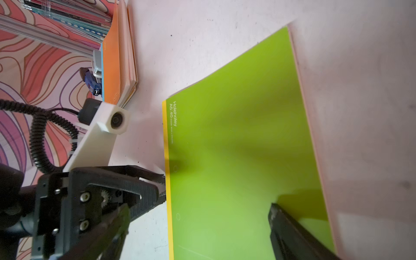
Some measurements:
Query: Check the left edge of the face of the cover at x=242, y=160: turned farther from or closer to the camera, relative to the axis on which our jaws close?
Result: Farther
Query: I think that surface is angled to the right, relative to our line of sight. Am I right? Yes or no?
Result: No
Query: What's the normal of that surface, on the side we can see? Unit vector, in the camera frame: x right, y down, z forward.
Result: (-0.66, -0.04, -0.75)
